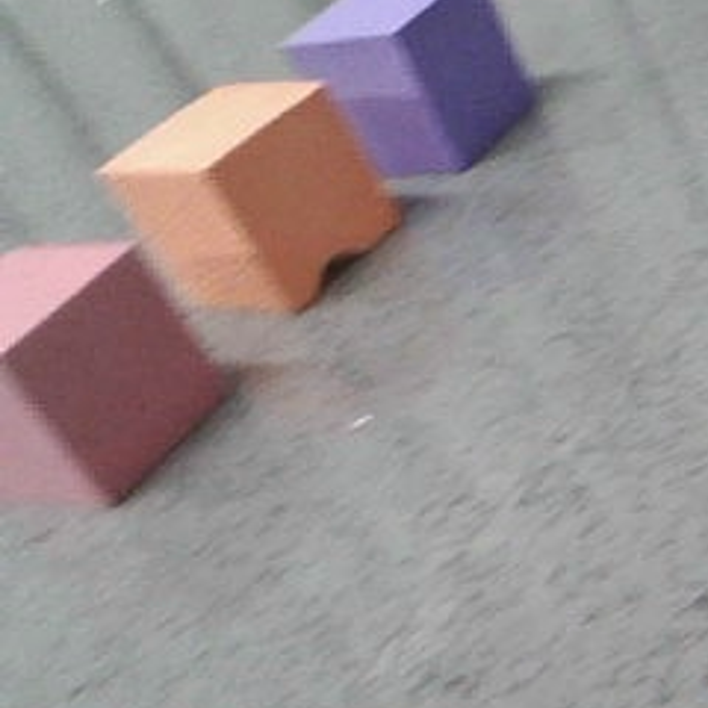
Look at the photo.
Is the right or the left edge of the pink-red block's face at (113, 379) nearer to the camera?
Left
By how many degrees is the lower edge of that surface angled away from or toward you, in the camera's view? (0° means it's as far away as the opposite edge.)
Away by 2 degrees
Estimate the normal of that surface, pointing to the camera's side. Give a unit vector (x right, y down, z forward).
x=0.68, y=0.02, z=-0.73
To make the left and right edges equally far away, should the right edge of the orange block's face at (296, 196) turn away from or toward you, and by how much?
Turn it toward me by 37 degrees
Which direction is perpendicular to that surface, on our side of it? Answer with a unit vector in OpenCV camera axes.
x=0.62, y=0.04, z=-0.78
